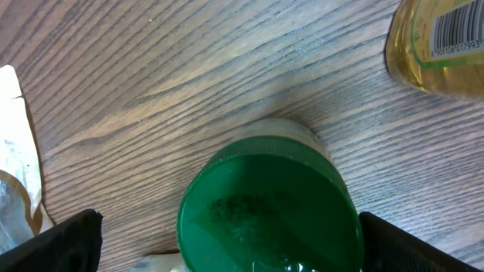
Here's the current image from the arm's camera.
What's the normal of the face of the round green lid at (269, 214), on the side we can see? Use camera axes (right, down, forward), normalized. [-0.16, 0.14, -0.98]
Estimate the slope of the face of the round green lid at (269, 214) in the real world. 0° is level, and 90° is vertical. 3 deg
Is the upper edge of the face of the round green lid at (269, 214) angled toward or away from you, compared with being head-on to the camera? toward me
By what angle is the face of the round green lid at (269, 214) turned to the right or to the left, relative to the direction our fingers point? to the left by 11 deg
